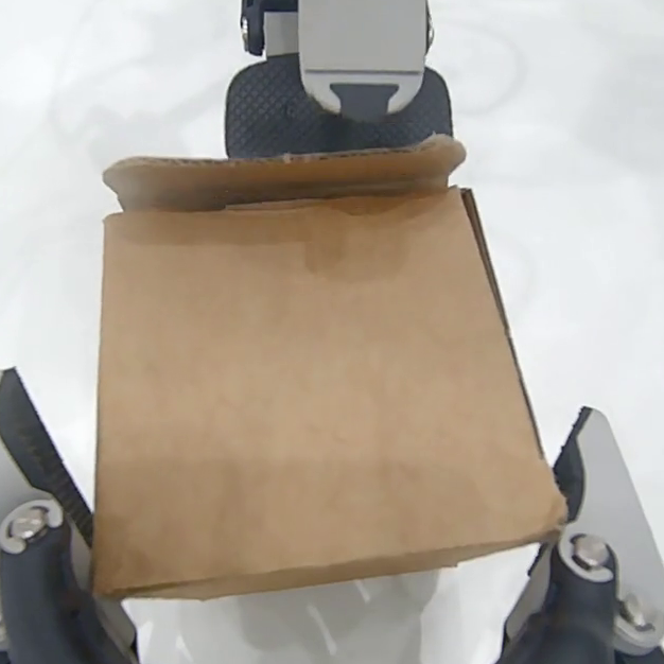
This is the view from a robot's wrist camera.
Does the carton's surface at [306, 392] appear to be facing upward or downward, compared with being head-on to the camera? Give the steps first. Normal (right, down, forward): x=0.03, y=-0.47, z=-0.88
Result: Upward
